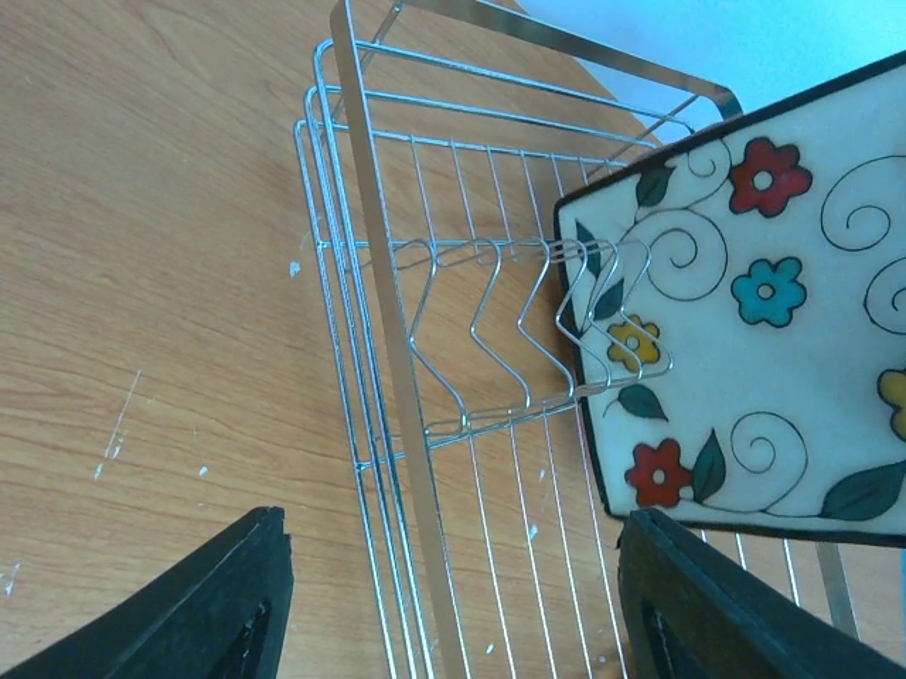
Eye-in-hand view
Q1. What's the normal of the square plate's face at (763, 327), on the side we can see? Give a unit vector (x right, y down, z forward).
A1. x=-0.75, y=0.08, z=-0.66

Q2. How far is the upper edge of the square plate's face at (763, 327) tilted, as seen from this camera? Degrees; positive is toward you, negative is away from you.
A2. 4

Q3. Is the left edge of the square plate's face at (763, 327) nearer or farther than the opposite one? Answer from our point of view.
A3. farther

